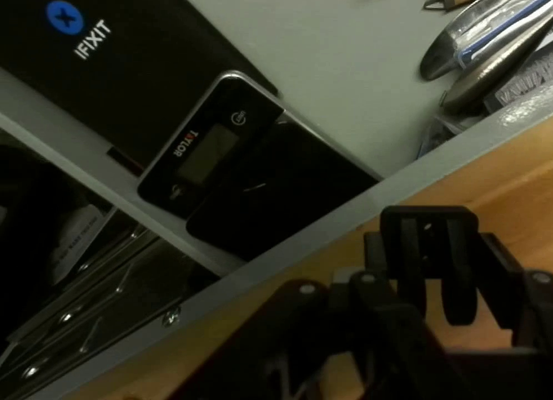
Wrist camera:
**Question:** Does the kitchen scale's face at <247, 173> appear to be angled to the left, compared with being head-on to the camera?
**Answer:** yes

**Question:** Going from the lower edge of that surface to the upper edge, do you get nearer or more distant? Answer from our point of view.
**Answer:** nearer

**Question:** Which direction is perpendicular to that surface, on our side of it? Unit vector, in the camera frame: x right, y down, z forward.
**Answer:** (-0.08, 0.57, -0.81)

